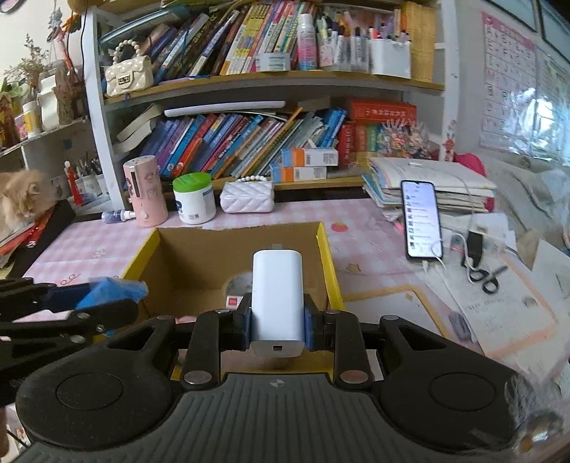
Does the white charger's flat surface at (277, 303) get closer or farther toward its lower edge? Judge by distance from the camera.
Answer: closer
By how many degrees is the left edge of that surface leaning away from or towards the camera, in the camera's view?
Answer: towards the camera by 1°
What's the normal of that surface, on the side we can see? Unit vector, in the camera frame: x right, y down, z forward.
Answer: (0.04, -0.60, -0.80)
